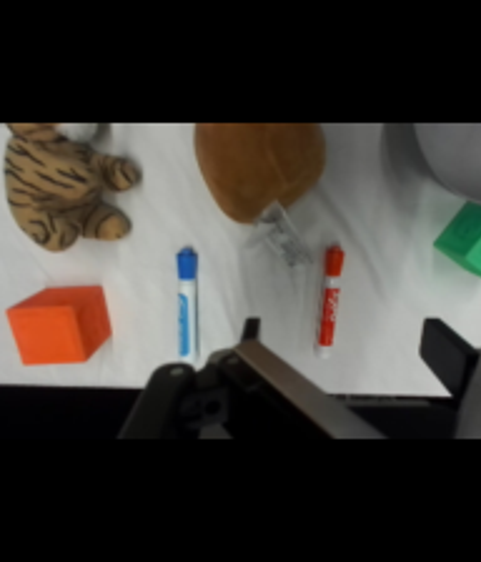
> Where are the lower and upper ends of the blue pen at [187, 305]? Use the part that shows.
[187, 363] and [187, 249]
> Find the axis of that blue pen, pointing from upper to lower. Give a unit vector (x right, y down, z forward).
[-0.05, 0.95, 0.31]
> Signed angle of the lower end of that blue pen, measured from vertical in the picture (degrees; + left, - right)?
0
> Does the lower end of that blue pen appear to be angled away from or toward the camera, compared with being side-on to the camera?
away
